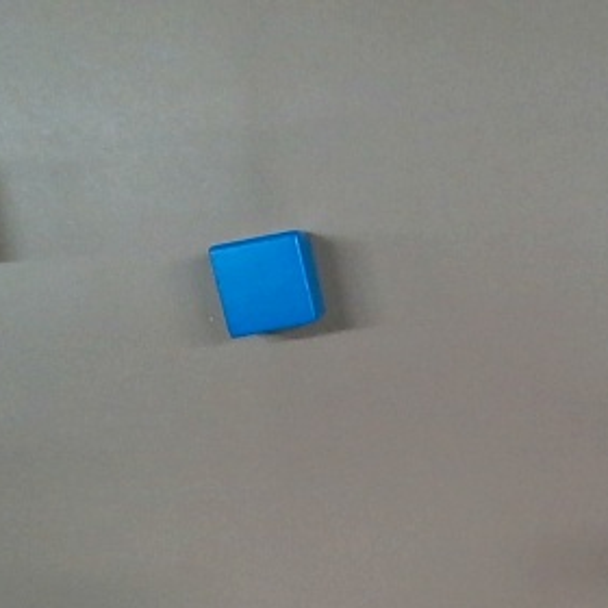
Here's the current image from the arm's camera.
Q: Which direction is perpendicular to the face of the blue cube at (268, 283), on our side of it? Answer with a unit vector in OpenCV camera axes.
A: [-0.17, 0.08, -0.98]
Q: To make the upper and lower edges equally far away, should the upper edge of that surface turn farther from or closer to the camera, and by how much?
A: turn it farther from the camera by 3°
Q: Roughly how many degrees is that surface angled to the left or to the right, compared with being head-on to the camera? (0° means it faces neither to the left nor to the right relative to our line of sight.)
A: left by 12°
